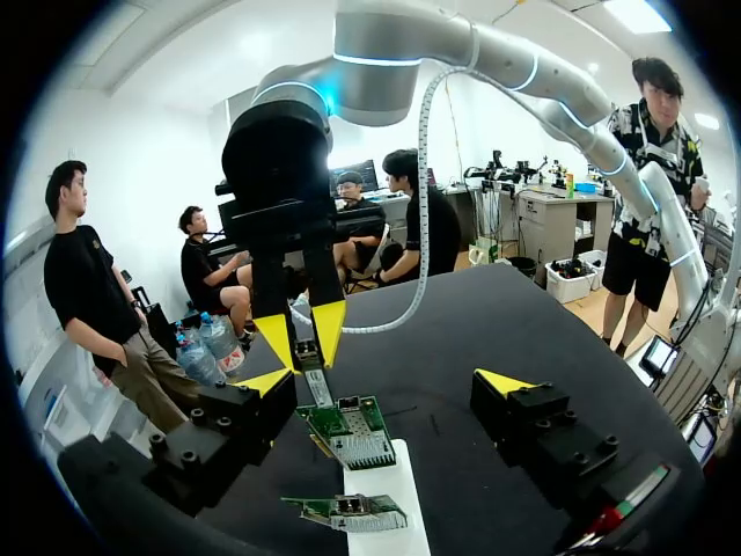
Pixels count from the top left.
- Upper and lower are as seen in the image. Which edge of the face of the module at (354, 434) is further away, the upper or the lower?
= The lower edge.
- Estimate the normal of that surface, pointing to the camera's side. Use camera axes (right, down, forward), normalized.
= x=0.10, y=0.40, z=-0.91
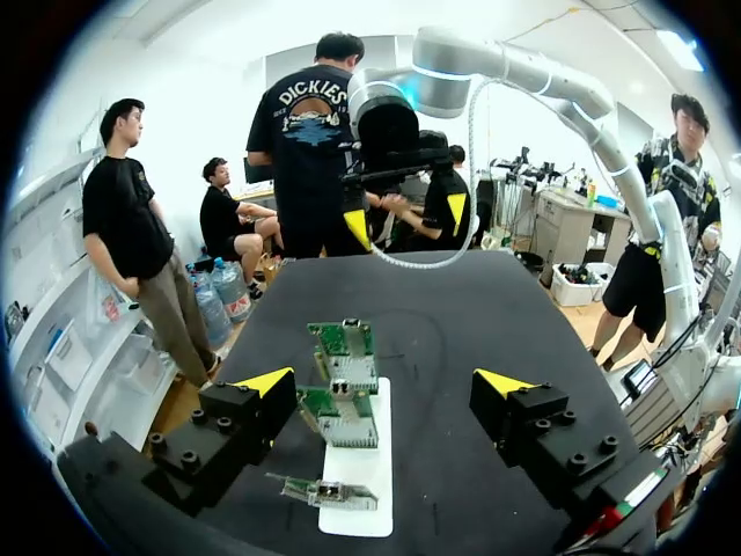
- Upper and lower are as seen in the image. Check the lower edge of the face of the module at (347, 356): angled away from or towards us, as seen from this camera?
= Away from us.
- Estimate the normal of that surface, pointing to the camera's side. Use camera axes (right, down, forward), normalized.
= x=-0.02, y=0.46, z=-0.89
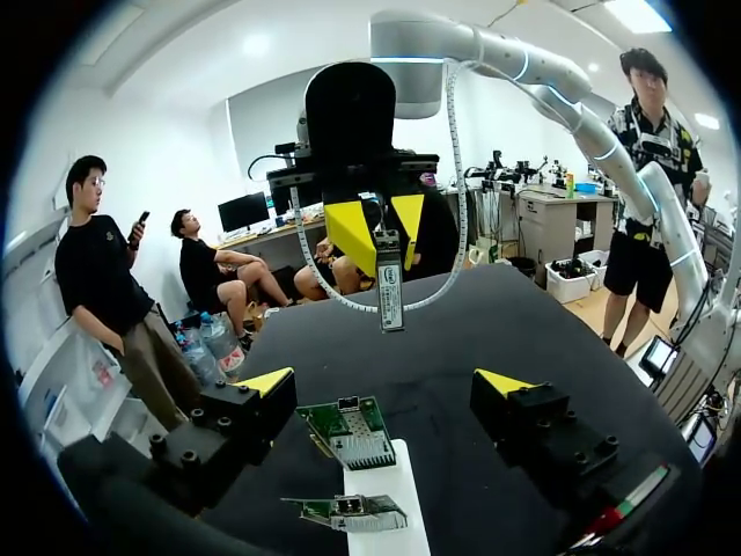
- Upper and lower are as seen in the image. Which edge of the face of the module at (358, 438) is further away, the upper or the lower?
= The lower edge.
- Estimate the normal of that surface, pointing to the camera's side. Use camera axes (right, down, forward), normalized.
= x=0.22, y=0.37, z=-0.90
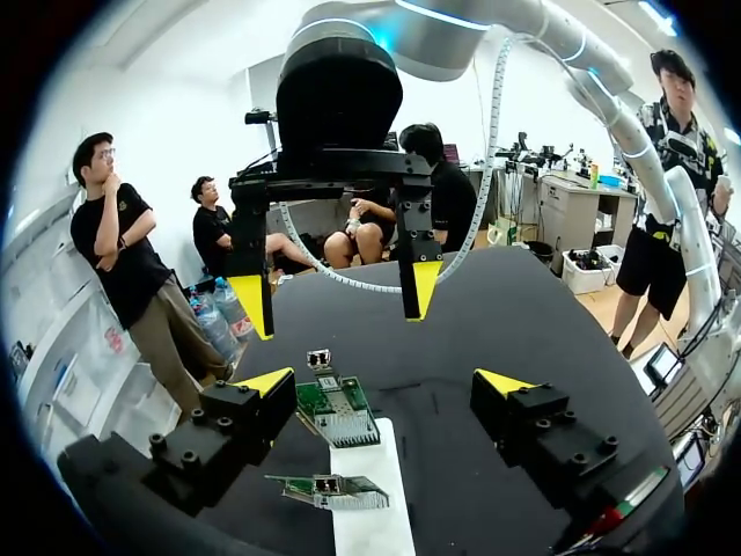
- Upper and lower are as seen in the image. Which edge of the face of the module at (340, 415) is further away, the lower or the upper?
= The lower edge.
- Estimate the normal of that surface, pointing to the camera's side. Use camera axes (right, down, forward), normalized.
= x=0.12, y=0.49, z=-0.86
